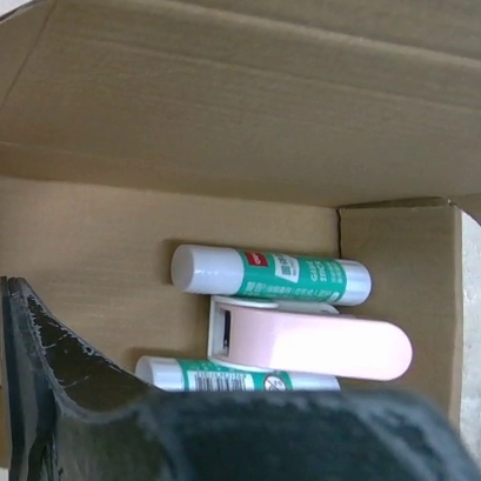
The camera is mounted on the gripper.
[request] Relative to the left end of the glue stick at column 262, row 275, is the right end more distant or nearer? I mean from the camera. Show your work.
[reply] Ends: right column 371, row 287; left column 171, row 265
Axis, left to right (right, down, forward): (0.84, 0.10, 0.53)
Result: more distant
